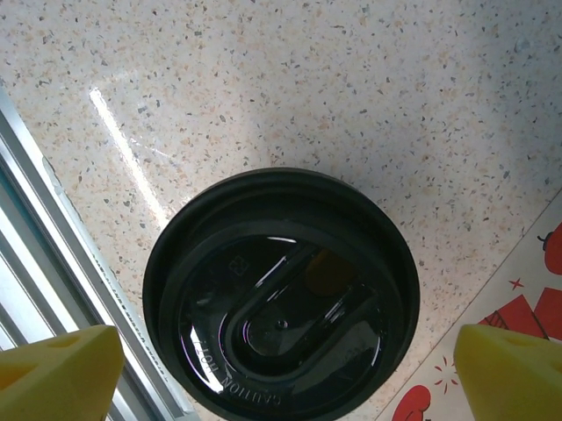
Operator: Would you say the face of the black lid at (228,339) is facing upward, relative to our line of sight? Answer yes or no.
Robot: No.
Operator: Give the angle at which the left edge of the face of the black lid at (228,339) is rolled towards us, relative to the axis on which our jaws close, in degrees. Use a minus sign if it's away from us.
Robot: 0
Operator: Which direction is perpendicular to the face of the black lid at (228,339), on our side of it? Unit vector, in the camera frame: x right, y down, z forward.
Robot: [0.00, 0.25, -0.97]
